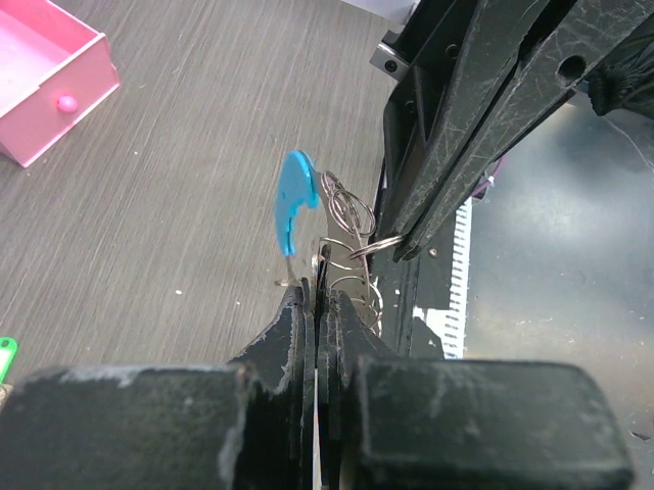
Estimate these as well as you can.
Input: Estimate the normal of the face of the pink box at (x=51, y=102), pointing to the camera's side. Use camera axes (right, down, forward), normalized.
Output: [0.84, 0.54, 0.06]
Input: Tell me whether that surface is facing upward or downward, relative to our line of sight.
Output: Downward
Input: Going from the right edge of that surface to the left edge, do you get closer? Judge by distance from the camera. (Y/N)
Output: Y
